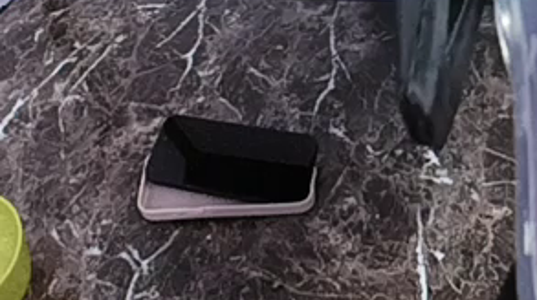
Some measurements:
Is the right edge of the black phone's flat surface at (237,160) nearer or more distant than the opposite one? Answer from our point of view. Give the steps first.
Normal (right, down, forward): (-0.19, -0.59, -0.78)
Result: Nearer.
